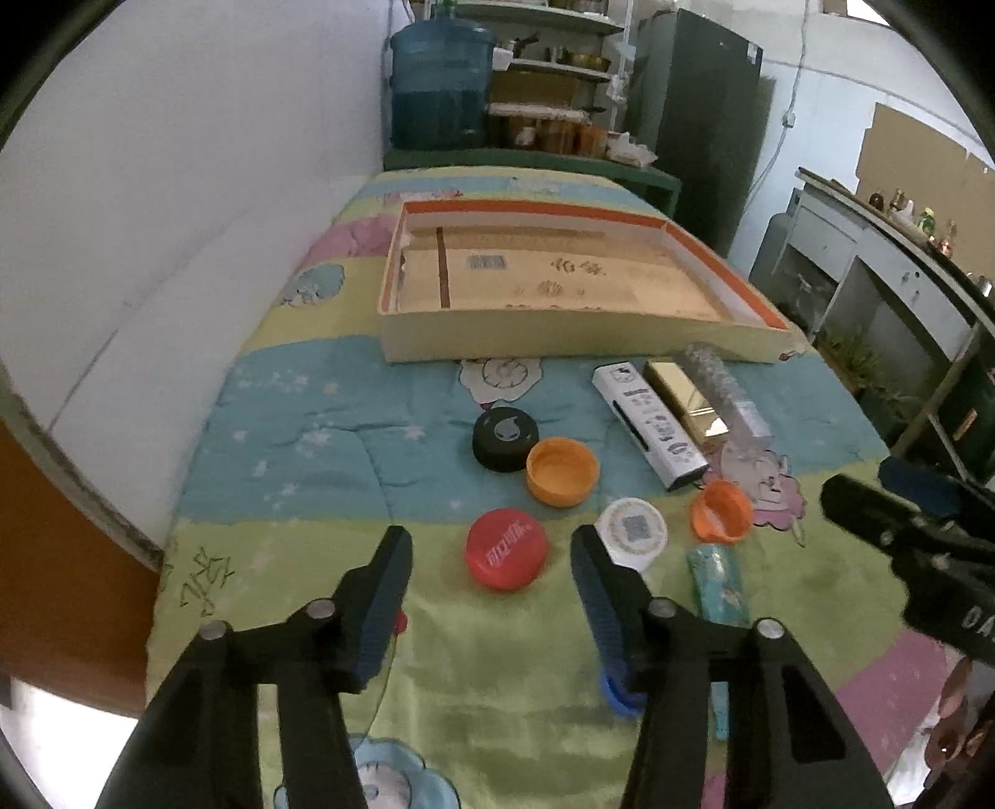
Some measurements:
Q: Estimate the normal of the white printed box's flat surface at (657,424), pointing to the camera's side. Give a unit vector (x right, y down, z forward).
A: [0.06, -0.70, -0.71]
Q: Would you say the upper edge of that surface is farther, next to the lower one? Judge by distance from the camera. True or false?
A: true
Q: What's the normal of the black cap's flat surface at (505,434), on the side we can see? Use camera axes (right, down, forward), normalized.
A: [0.07, -0.70, -0.71]
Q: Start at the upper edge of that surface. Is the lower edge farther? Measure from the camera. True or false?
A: false
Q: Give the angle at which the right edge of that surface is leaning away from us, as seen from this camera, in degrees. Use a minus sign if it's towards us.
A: 6
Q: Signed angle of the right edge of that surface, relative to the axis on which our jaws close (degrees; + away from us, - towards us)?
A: 3
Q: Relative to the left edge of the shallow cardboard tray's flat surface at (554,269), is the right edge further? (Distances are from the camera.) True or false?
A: true
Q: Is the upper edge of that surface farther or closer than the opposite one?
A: farther
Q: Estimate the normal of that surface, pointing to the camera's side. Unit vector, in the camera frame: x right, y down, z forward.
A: [0.08, -0.69, -0.72]
